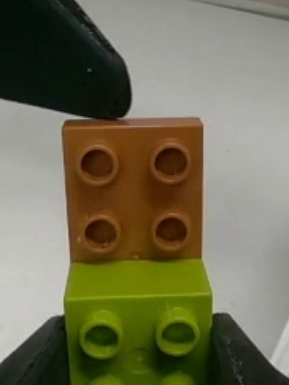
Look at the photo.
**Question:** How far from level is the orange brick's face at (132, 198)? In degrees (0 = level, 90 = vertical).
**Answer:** 48°

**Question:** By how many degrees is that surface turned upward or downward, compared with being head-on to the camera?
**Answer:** down by 12°

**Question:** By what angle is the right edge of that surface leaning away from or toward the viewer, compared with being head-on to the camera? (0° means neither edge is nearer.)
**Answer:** 0°

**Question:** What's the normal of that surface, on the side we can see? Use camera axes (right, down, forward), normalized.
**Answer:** x=0.01, y=0.19, z=-0.98

